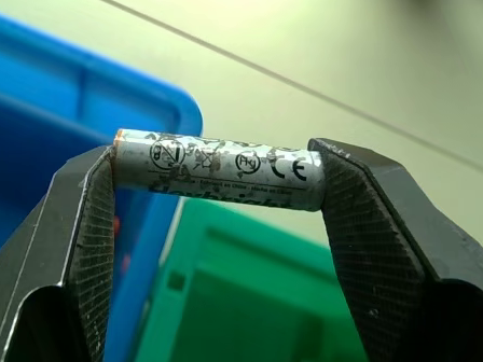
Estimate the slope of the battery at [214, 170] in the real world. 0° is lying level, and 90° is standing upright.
17 degrees
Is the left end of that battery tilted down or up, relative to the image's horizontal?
Up
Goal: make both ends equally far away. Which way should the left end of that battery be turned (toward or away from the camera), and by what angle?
Turn it away from the camera by 2 degrees
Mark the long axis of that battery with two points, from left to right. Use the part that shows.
[112, 156] and [324, 186]
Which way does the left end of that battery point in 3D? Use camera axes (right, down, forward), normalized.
[-0.99, -0.13, -0.09]
